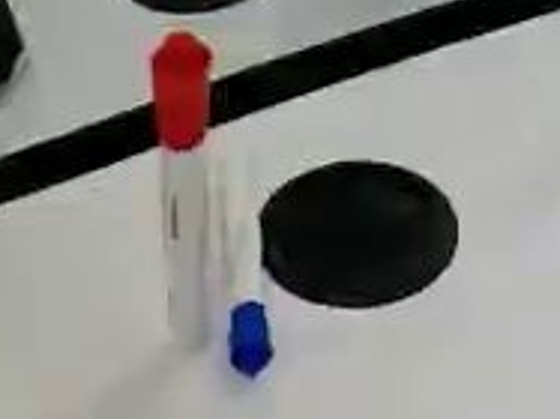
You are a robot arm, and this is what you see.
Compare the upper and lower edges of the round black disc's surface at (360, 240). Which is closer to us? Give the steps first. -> Normal (right, down, forward): (0.06, -0.77, -0.63)
Result: The lower edge
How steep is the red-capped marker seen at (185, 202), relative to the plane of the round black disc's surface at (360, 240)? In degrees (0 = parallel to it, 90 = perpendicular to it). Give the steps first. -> Ends: upper (178, 30); lower (190, 346)
Axis, lower to upper (right, down, forward): (0.04, -0.78, -0.63)
Other normal: (0.06, -0.77, -0.63)
Result: 89 degrees
